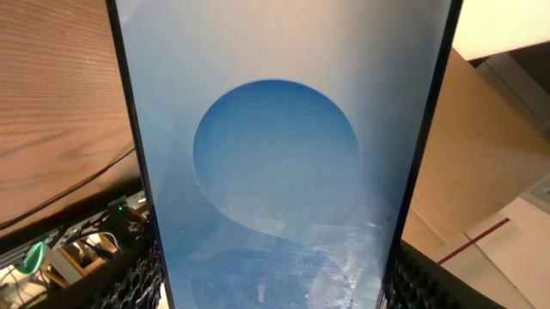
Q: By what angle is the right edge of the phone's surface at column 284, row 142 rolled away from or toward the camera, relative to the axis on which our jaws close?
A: toward by 2°
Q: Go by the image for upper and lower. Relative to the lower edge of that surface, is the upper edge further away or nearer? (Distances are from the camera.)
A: nearer
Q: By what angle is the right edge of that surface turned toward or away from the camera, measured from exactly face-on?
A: toward by 1°
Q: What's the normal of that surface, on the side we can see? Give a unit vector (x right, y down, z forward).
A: (-0.04, 0.35, -0.94)
